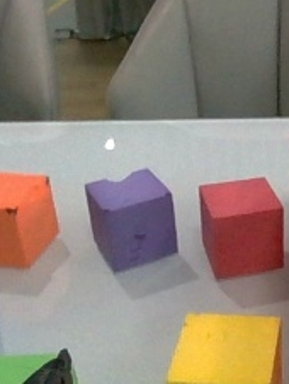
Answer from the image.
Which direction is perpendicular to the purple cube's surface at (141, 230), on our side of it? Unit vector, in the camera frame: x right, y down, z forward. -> x=0.38, y=0.43, z=-0.82
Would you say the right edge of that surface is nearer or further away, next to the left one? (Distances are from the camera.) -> Further away
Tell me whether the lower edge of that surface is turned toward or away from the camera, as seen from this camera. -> Away from the camera
